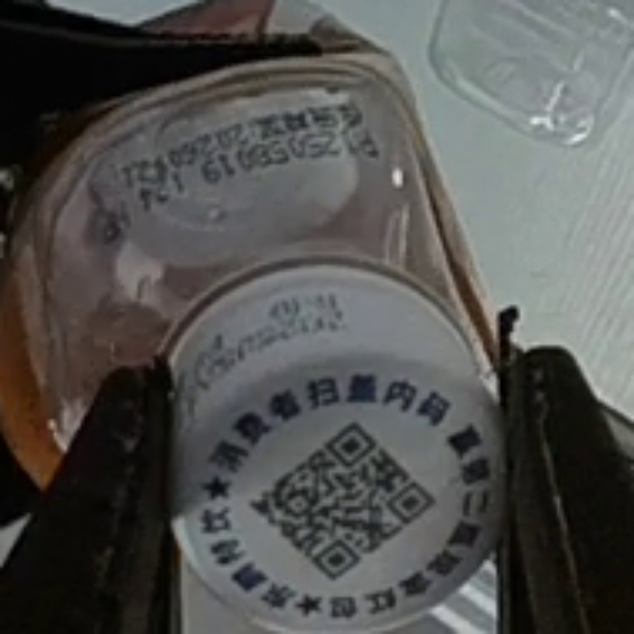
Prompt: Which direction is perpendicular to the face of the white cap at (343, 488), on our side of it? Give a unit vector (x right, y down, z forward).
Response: (0.10, 0.33, -0.94)

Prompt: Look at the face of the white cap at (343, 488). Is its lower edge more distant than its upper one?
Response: yep

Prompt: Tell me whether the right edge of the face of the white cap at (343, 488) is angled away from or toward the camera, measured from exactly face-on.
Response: away

